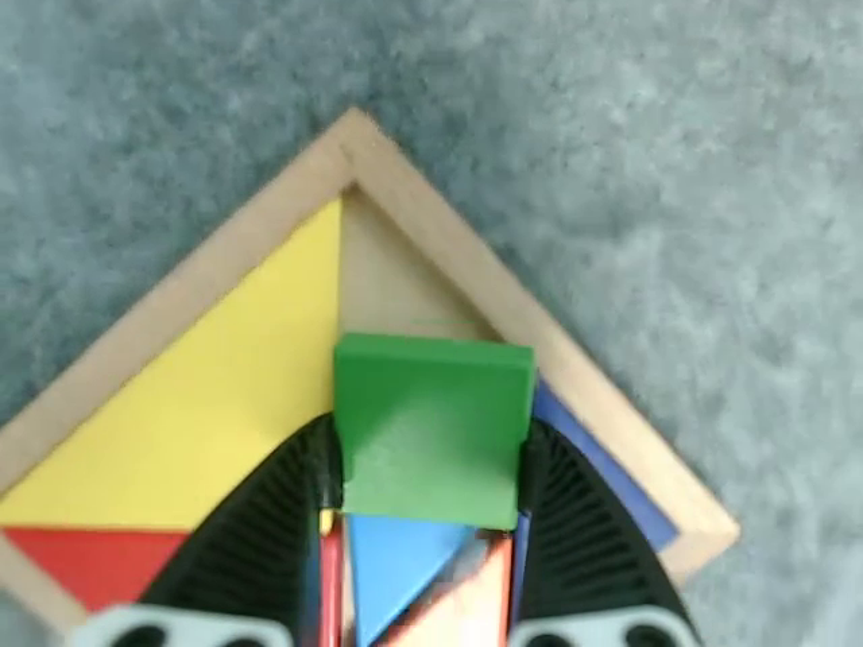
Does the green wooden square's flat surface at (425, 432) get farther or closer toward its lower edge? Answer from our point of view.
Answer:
farther
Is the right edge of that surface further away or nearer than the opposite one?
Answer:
nearer
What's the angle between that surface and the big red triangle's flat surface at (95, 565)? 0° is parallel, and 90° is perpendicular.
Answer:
13 degrees
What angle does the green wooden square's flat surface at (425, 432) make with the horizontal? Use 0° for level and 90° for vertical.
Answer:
13 degrees
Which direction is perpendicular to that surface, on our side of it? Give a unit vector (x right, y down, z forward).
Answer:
[-0.12, 0.31, -0.94]
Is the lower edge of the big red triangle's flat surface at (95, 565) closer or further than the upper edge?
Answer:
further
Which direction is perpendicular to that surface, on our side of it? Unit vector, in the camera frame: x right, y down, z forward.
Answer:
[0.00, 0.13, -0.99]
